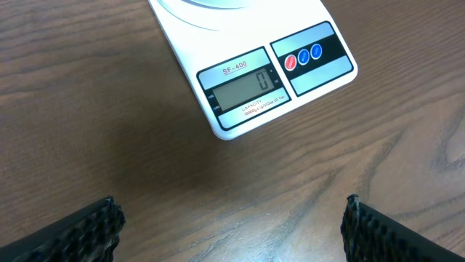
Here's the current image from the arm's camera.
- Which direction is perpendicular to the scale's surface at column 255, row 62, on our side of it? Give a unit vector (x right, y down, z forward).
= (0.14, -0.17, -0.98)
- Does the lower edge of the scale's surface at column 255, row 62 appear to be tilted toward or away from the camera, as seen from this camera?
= Toward the camera.
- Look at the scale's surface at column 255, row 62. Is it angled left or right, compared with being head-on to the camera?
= Right.
